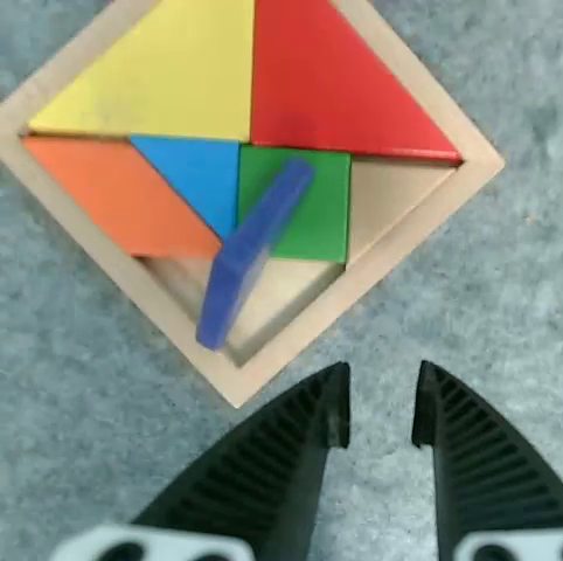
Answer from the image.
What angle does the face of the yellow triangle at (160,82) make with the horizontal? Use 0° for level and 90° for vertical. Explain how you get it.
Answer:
Normal (right, down, forward): x=-0.15, y=0.03, z=-0.99
Up: x=-0.14, y=0.05, z=-0.99
Result: 1°
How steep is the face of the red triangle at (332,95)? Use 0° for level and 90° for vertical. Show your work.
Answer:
Normal (right, down, forward): x=-0.12, y=0.03, z=-0.99
Up: x=-0.14, y=0.05, z=-0.99
Result: 2°
